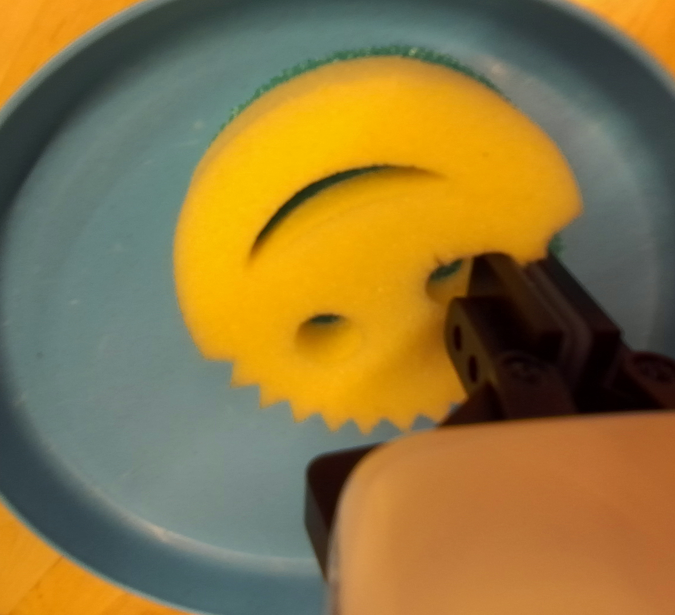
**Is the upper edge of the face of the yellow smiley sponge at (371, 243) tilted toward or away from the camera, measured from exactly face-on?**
Toward

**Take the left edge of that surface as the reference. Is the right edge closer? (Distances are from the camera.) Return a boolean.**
False

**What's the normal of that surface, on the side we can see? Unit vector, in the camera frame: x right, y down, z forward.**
(0.11, 0.57, -0.81)

